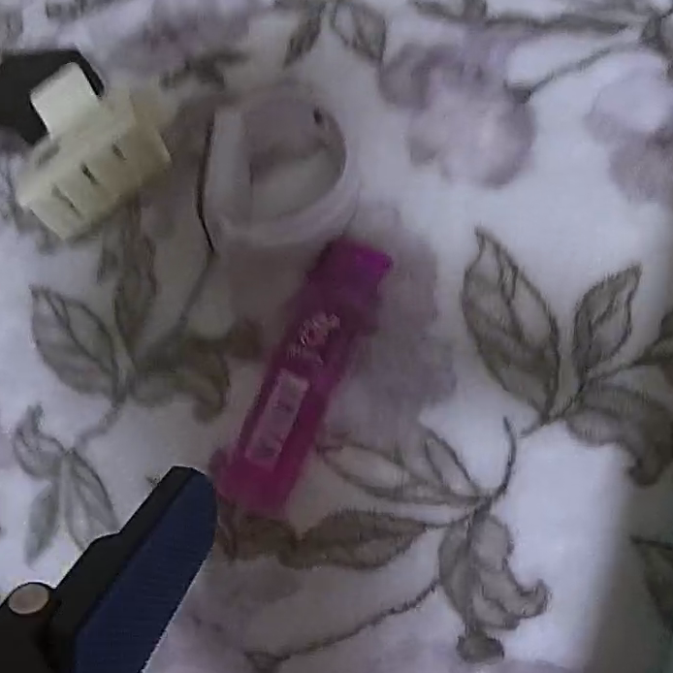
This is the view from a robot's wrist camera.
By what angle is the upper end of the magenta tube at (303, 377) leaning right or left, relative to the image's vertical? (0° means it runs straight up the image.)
Right by 23 degrees.

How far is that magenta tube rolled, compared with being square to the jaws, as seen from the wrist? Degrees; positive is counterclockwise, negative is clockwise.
-24

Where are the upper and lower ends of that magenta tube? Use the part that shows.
(364, 242) and (246, 514)

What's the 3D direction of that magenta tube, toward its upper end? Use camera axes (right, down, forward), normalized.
x=0.40, y=-0.90, z=0.19

